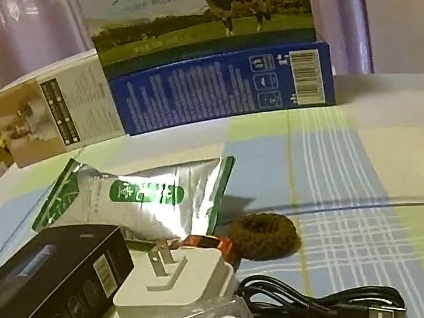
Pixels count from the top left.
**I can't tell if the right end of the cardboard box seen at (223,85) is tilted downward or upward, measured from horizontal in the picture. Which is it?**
upward

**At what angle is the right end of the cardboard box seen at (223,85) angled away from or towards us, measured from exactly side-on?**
8° towards us

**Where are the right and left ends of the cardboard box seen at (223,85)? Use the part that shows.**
(332,71) and (117,112)

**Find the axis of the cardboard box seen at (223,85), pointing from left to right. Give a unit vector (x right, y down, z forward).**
[0.96, -0.19, -0.19]

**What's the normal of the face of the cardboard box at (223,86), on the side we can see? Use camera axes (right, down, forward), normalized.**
[-0.10, 0.38, -0.92]

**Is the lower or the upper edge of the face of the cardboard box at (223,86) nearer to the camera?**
the upper edge

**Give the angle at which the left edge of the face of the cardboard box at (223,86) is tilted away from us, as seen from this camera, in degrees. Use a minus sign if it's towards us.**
5

